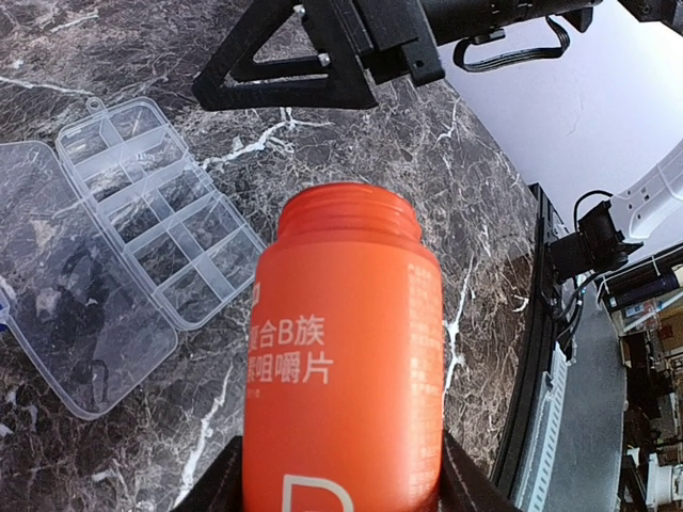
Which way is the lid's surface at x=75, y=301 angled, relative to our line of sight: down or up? up
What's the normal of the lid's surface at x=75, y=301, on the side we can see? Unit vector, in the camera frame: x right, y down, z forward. [0.60, -0.36, -0.72]
